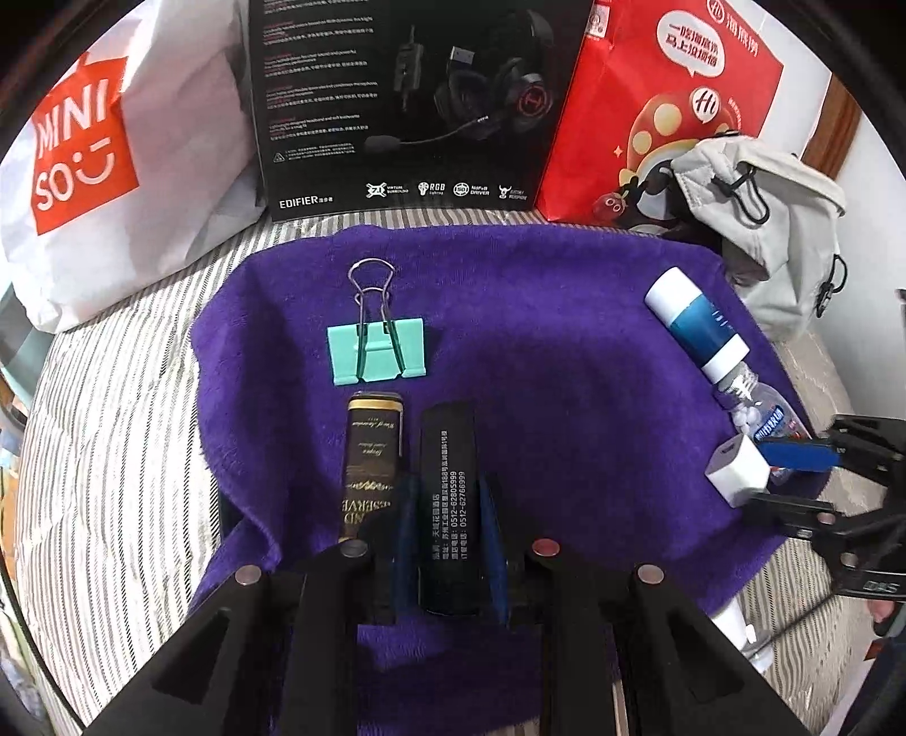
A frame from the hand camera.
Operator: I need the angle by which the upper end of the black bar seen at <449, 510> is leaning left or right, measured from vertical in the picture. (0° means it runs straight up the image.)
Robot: 0°.
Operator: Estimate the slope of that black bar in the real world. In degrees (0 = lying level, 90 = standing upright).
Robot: 1°.
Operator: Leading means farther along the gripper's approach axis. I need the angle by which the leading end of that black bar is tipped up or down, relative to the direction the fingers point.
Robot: 44° up.
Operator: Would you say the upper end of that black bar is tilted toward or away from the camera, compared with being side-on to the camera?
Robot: Away from the camera.
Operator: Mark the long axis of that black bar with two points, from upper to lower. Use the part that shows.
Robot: <448, 402> and <449, 616>
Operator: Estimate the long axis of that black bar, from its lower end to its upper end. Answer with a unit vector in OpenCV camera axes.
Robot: [-0.01, -0.82, 0.57]
